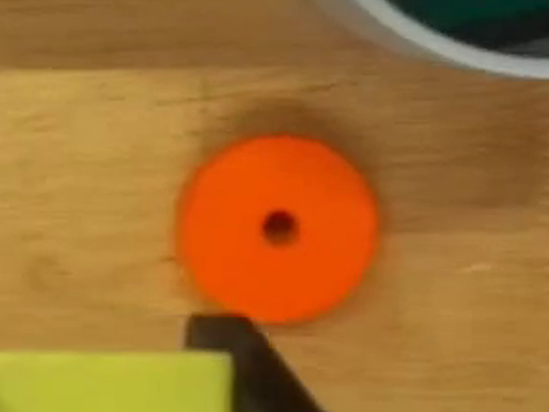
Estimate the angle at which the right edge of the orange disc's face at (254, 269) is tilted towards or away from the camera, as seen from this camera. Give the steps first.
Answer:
Normal (right, down, forward): [0.14, 0.05, -0.99]
Result: Away by 7°
